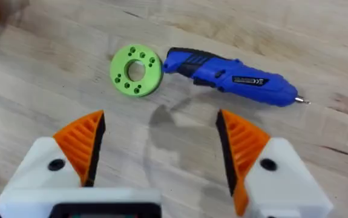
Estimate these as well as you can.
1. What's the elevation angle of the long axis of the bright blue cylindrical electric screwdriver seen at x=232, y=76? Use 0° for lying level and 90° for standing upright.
3 deg.
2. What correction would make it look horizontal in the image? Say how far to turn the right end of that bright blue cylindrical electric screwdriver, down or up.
Turn it 19 deg up.
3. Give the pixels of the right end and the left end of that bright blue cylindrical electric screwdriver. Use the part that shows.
x=309, y=102 and x=166, y=54
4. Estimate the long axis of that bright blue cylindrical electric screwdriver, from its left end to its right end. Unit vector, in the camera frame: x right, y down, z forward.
x=0.93, y=0.36, z=-0.12
